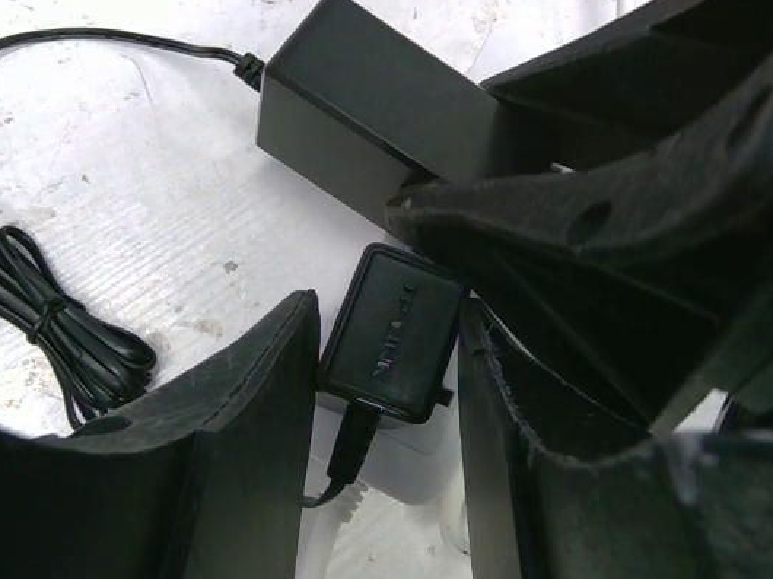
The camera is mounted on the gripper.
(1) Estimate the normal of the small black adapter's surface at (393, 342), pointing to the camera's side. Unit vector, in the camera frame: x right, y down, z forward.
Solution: [0.14, -0.21, -0.97]
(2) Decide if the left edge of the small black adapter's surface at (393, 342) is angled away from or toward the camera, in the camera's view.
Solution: toward
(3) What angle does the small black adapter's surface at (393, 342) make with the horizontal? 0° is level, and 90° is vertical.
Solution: 11°
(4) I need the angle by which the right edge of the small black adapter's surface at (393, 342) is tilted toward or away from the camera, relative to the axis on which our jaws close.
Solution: 10° away
